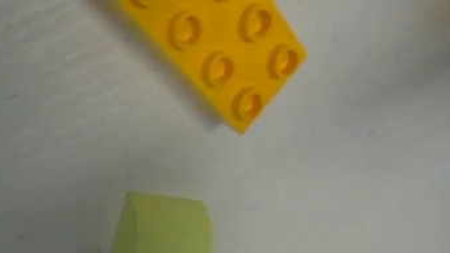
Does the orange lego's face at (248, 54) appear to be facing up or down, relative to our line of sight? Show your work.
Normal (right, down, forward): x=0.50, y=0.32, z=-0.80
Result: Down.
